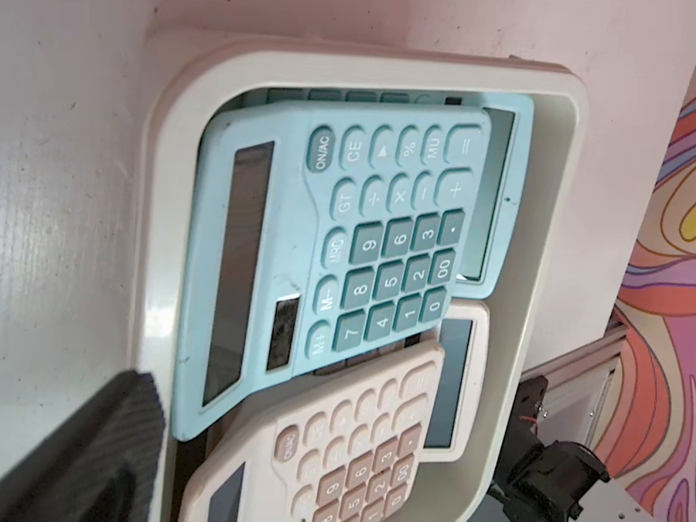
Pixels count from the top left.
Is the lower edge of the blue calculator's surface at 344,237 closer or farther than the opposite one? Farther.
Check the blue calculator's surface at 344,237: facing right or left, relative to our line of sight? Right.
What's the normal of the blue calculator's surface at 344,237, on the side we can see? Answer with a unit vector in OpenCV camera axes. [0.50, 0.50, -0.71]
